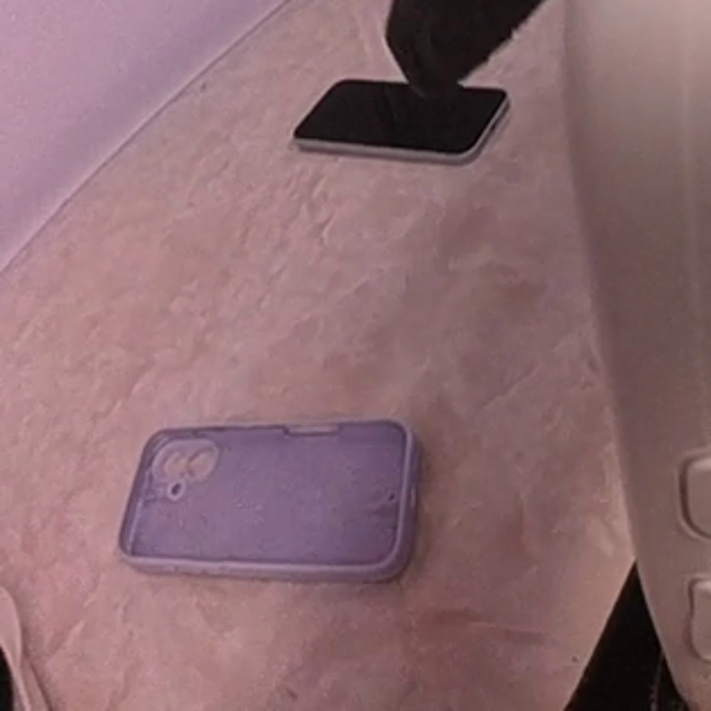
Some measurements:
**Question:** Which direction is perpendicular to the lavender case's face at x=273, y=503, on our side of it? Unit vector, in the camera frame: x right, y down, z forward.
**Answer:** (-0.38, -0.61, -0.70)

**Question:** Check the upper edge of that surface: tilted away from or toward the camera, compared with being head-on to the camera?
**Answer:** Away

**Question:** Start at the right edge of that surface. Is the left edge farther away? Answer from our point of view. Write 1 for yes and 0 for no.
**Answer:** 1

